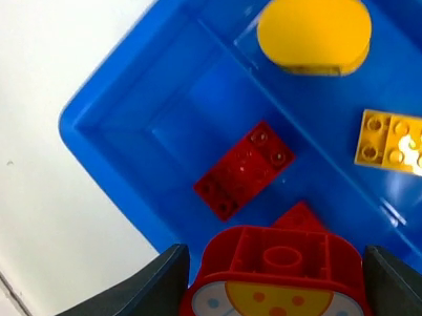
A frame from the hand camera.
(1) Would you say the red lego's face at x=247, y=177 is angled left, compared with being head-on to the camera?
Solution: Yes.
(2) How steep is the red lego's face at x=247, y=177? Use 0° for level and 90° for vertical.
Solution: 2 degrees.
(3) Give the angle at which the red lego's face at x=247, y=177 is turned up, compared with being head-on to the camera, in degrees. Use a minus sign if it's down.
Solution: -6
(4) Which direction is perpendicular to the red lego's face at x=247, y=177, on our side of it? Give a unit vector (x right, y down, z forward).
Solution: [-0.35, 0.06, -0.94]
